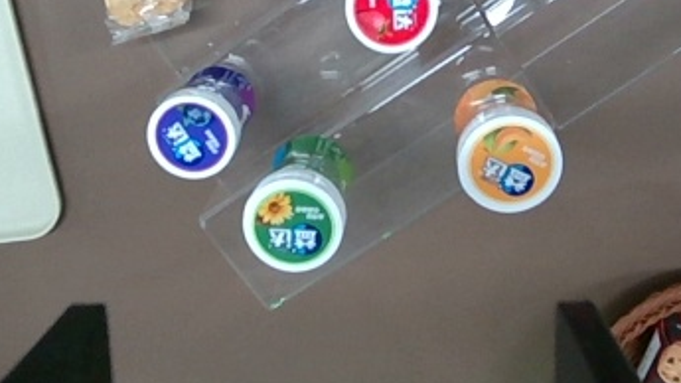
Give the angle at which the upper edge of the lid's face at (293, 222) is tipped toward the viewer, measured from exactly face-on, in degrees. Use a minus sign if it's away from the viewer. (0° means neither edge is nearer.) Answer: 23
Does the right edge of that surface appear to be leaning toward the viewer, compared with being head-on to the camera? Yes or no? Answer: Yes
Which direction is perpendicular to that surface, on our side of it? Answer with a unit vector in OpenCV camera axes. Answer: x=-0.17, y=0.35, z=-0.92
